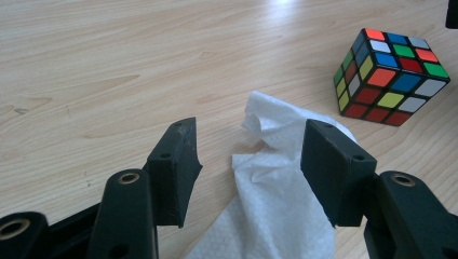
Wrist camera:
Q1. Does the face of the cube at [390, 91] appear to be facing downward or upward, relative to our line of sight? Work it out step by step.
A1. Normal (right, down, forward): (-0.18, 0.76, -0.63)
Result: down

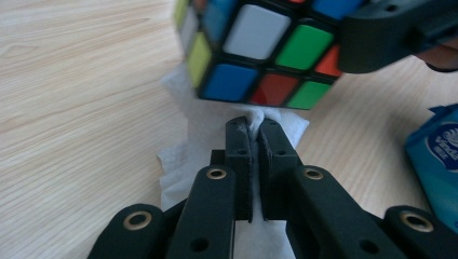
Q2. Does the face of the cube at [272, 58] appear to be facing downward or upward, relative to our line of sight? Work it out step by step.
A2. Normal (right, down, forward): (0.26, 0.78, -0.57)
Result: down

